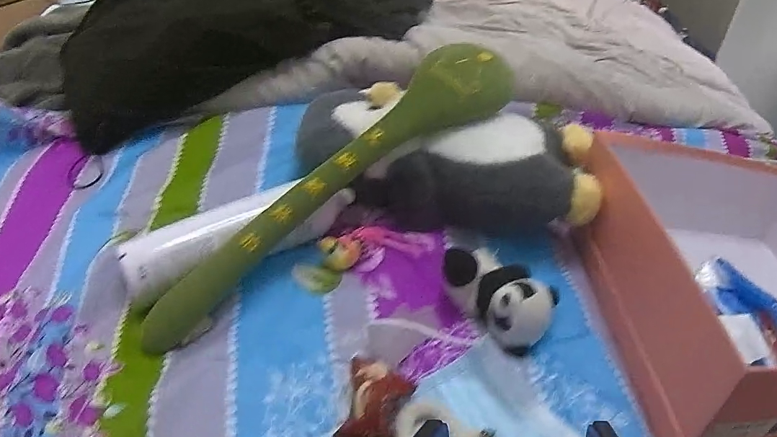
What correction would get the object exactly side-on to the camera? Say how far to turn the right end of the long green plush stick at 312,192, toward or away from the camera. Turn it 21 degrees toward the camera
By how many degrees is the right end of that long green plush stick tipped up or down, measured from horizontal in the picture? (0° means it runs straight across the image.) 39 degrees up
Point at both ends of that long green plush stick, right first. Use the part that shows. 502,57 and 142,348
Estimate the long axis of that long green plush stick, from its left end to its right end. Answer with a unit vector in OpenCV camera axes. [0.70, -0.60, 0.38]
